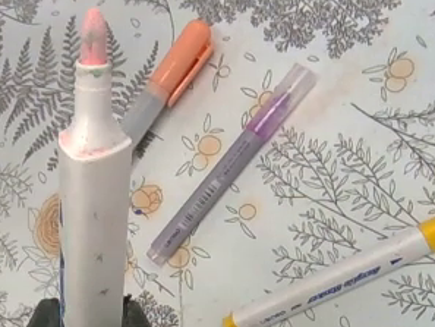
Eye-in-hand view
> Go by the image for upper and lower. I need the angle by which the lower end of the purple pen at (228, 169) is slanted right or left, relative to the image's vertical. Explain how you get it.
Ends: lower (153, 261); upper (310, 70)
Result: 39° left
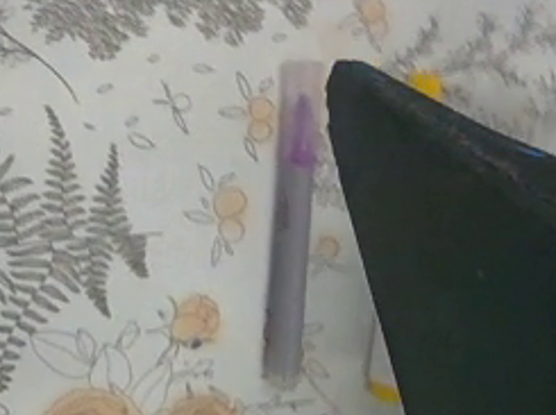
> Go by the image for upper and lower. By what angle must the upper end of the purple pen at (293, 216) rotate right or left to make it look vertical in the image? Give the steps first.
Ends: upper (304, 61); lower (281, 382)
Result: turn it 4° left
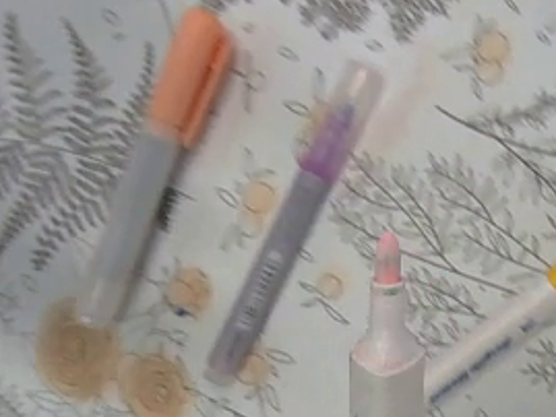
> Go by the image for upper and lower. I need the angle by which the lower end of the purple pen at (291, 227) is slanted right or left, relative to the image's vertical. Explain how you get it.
Ends: lower (217, 382); upper (369, 66)
Result: 26° left
